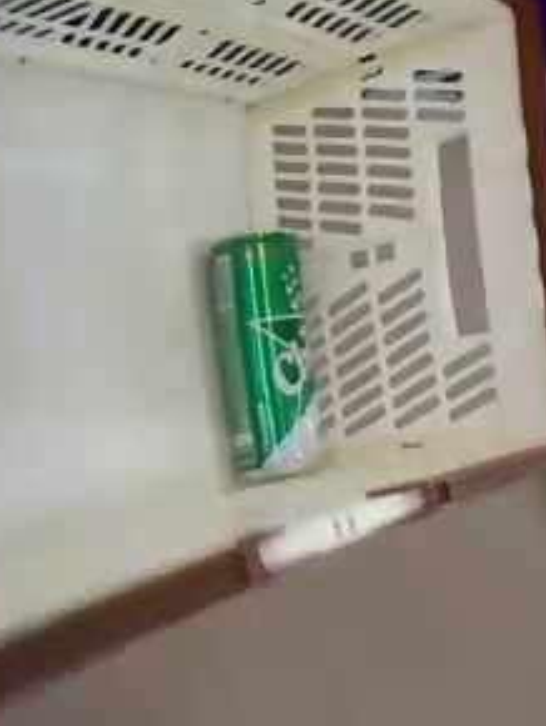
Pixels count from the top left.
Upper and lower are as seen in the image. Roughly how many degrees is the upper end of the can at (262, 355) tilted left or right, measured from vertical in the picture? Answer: left by 8 degrees
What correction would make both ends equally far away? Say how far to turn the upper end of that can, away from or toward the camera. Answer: turn it toward the camera by 5 degrees
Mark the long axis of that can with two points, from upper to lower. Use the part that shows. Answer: (248, 235) and (282, 475)
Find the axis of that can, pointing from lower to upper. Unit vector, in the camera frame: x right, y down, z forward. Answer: [-0.17, -0.98, 0.07]
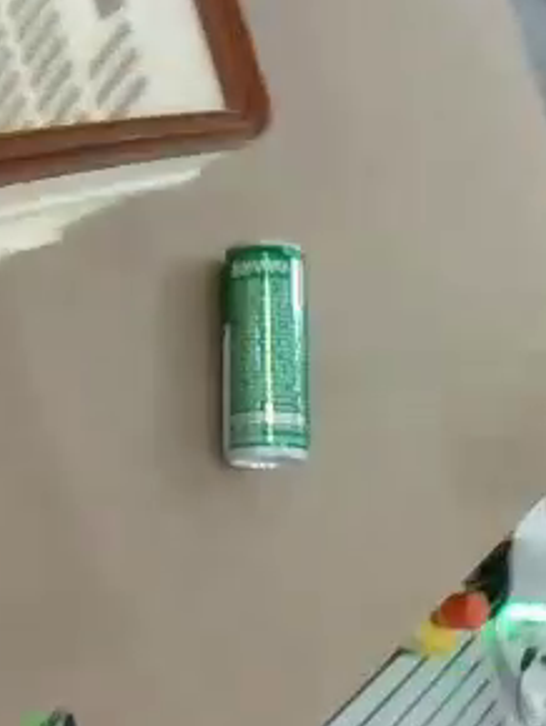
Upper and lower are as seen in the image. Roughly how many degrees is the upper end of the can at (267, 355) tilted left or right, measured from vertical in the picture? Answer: left by 1 degree
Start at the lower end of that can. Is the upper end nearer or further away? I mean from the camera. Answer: further away
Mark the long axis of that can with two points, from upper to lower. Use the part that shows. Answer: (265, 243) and (268, 467)
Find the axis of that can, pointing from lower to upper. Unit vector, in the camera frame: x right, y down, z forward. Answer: [-0.01, -0.97, 0.23]
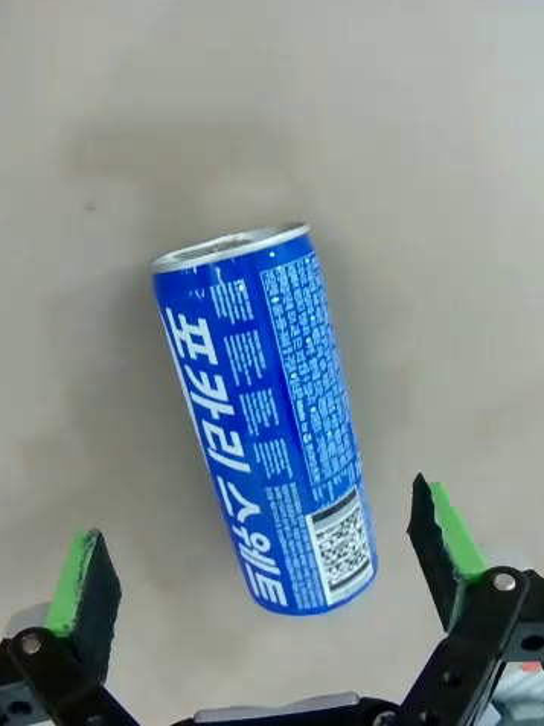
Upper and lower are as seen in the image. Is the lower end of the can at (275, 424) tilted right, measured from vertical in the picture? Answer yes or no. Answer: yes
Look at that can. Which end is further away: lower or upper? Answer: lower
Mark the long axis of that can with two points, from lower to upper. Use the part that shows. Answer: (321, 613) and (228, 235)
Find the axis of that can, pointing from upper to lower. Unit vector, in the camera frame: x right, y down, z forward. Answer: [0.23, 0.93, 0.30]
